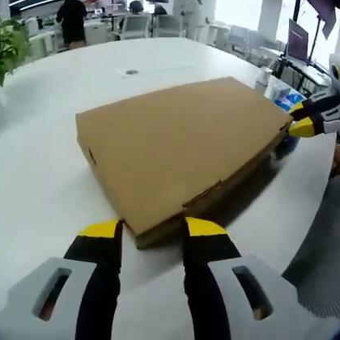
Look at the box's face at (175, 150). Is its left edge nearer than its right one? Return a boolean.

true

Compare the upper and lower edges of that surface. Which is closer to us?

the lower edge

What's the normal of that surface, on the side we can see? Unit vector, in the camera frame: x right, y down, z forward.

x=0.12, y=-0.58, z=-0.80

